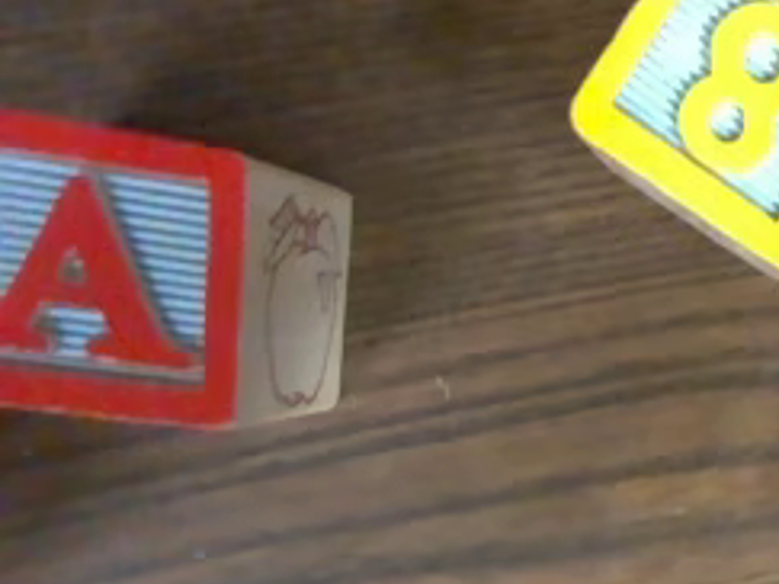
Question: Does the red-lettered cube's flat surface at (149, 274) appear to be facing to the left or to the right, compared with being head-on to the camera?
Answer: to the left

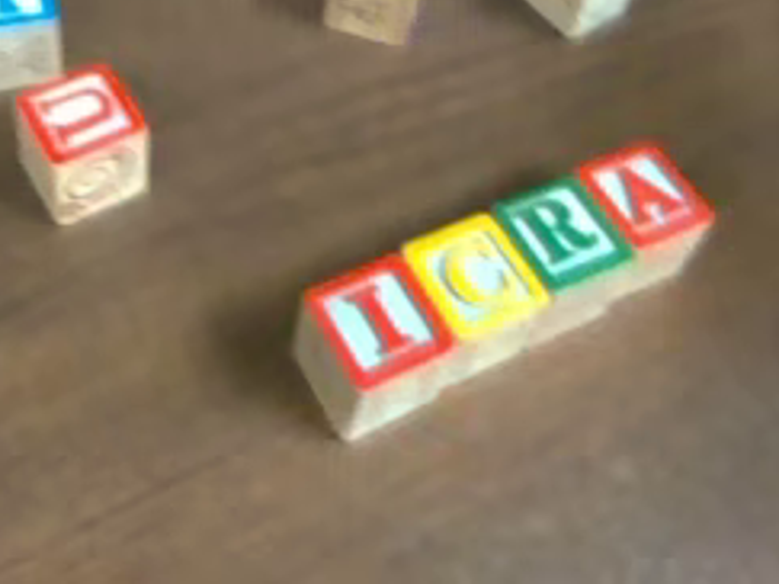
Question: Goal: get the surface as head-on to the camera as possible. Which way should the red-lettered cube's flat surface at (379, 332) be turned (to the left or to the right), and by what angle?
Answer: turn it to the left by 11°

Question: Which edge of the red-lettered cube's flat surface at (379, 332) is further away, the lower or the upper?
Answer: the upper edge

